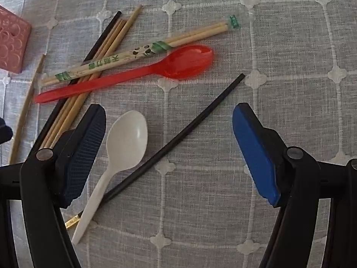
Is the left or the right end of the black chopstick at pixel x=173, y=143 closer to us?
right
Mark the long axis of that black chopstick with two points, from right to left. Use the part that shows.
x=243, y=74 and x=97, y=204
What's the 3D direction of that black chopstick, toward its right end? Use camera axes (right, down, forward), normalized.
[0.72, -0.67, -0.18]
